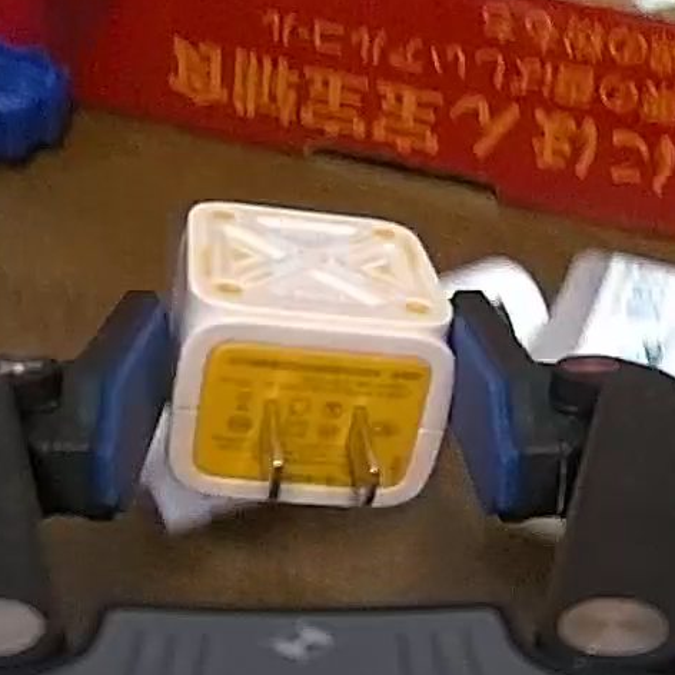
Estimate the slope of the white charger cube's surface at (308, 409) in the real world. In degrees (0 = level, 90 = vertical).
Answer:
71 deg
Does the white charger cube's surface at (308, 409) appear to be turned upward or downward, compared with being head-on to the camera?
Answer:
Down
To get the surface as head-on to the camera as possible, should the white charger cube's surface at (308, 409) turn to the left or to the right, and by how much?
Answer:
Turn it left by 8 deg
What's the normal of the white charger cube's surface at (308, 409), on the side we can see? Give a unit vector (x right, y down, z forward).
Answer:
(0.15, 0.39, -0.91)
